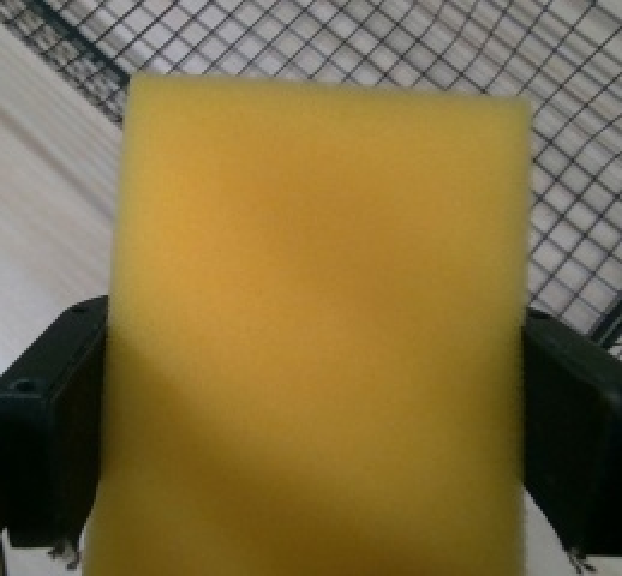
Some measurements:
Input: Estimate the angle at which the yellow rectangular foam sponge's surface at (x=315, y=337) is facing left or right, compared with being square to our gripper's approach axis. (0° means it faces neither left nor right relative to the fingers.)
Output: 0 degrees
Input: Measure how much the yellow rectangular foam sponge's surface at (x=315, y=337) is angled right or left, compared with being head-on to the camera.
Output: 8 degrees right
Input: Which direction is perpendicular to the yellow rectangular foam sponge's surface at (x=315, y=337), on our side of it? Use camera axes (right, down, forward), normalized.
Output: x=0.12, y=-0.06, z=-0.99
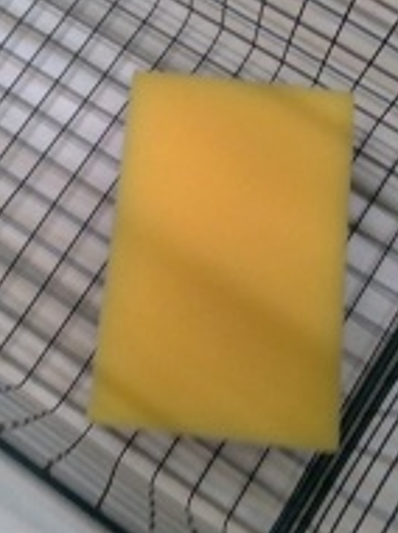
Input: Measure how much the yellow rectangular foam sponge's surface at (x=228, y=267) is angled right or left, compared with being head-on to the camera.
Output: 7 degrees right
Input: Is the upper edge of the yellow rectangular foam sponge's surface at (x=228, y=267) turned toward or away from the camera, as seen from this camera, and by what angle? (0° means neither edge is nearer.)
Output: 11 degrees away
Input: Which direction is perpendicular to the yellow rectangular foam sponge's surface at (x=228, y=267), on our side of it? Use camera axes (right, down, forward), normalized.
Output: x=0.07, y=-0.19, z=-0.98
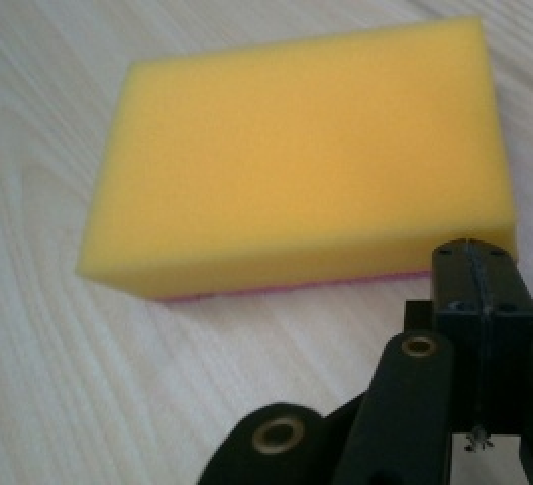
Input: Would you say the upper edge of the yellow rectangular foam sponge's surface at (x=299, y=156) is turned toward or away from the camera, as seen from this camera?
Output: Away
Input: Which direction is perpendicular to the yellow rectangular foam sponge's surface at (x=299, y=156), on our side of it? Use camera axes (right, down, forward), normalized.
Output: x=-0.40, y=-0.38, z=-0.84
